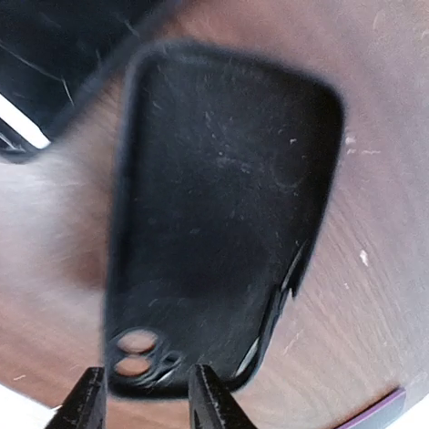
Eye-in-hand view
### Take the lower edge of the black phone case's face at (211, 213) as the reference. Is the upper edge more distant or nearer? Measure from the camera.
Nearer

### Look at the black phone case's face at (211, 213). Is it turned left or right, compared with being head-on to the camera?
Right

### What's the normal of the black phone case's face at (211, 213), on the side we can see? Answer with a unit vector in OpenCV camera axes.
(0.26, 0.40, -0.88)

